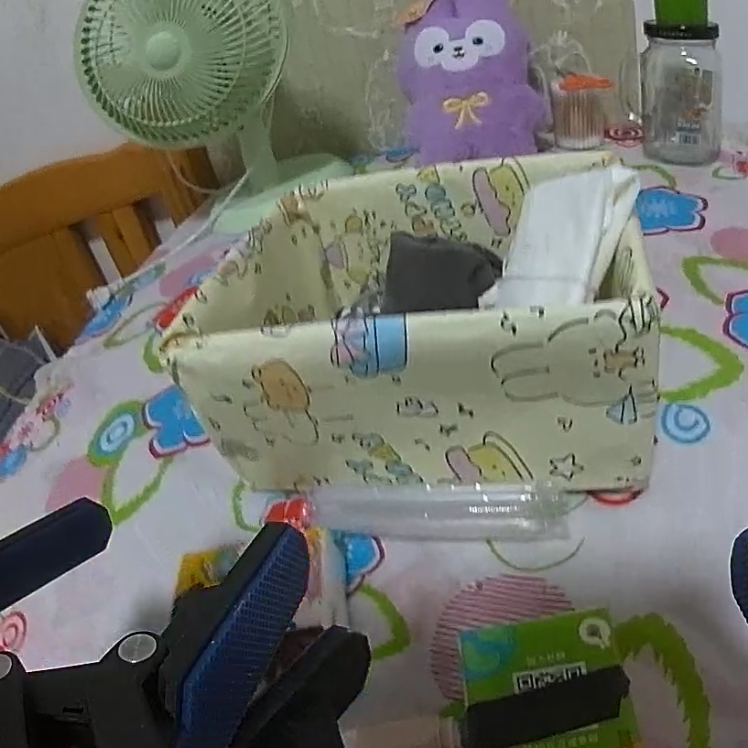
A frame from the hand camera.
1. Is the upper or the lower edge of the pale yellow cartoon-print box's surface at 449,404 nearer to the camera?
Upper
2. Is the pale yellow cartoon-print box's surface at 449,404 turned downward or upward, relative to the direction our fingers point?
Down
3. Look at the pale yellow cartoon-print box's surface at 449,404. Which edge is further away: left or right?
Left
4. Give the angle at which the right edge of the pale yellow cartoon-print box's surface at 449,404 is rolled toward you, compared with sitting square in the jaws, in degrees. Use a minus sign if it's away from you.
1
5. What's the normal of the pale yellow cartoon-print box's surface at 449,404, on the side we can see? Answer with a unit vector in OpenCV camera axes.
x=-0.21, y=0.67, z=-0.71
